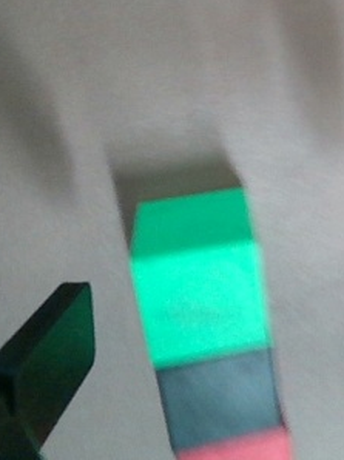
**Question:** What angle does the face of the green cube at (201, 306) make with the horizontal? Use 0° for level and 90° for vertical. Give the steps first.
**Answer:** Normal (right, down, forward): (-0.01, 0.44, -0.90)
Up: (0.00, 0.46, -0.89)
Result: 1°

